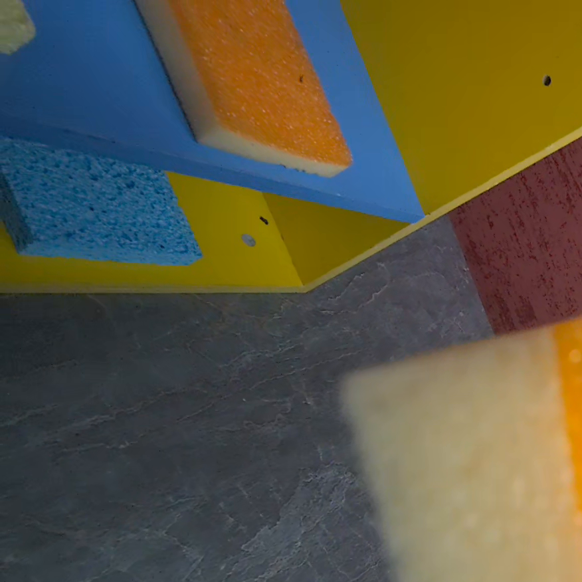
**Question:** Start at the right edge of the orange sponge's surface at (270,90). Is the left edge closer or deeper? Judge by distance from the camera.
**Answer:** Closer.

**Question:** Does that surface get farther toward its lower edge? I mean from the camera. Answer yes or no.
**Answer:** No.

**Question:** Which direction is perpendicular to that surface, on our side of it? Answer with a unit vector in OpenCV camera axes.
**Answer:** [0.57, -0.38, -0.73]

